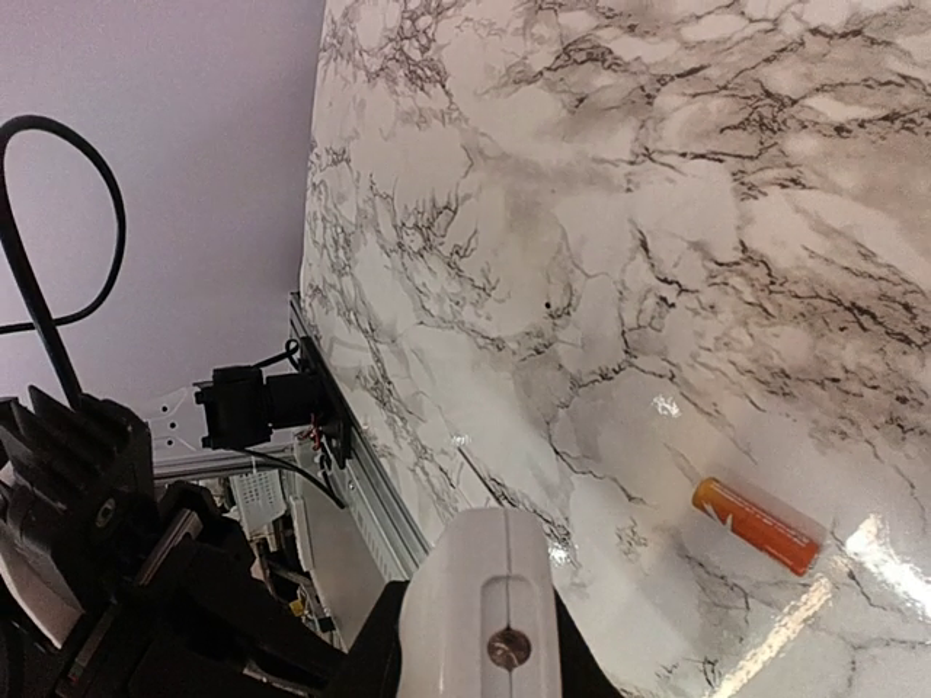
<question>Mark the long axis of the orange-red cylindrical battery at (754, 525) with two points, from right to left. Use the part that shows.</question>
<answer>(811, 563) and (696, 487)</answer>
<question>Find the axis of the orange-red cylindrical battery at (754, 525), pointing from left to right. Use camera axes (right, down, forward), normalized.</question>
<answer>x=0.50, y=0.34, z=-0.80</answer>
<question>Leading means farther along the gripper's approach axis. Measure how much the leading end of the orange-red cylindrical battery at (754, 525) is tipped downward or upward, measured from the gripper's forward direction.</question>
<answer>4 degrees downward</answer>
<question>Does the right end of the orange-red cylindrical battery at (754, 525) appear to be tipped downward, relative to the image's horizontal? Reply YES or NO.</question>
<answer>YES</answer>
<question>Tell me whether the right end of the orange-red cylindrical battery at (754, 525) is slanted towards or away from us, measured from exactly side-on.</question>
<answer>Towards us</answer>
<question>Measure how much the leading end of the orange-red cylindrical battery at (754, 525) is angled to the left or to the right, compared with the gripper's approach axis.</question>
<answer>29 degrees to the left</answer>
